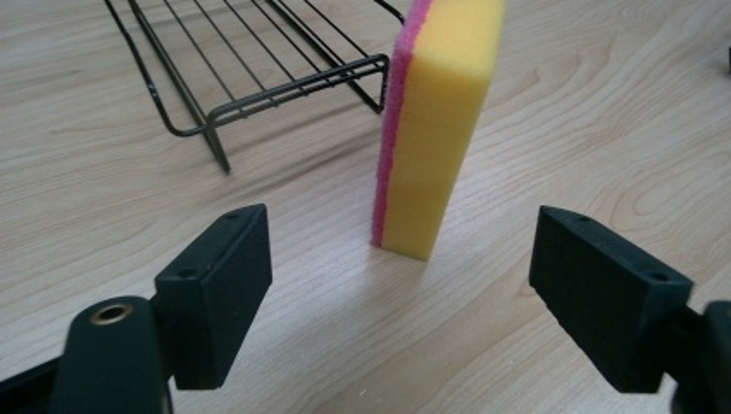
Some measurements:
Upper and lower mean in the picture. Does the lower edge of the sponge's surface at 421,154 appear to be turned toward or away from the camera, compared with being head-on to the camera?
Away from the camera.
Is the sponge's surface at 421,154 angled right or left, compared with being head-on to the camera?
Left.
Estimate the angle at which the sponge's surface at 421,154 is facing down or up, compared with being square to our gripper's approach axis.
36° down.
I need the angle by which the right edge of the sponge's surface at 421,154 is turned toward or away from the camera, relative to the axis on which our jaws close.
17° toward the camera.
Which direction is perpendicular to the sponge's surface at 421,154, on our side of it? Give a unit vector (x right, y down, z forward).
[-0.30, 0.77, -0.57]
